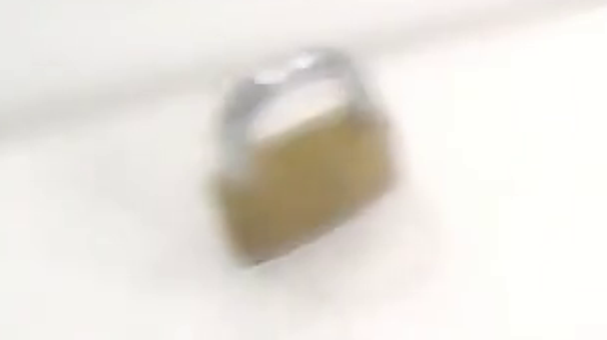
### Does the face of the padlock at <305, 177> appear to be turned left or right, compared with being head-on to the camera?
right

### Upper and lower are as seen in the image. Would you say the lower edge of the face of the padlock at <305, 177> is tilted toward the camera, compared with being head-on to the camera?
no

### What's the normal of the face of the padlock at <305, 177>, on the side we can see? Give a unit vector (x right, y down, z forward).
[0.51, 0.68, -0.53]

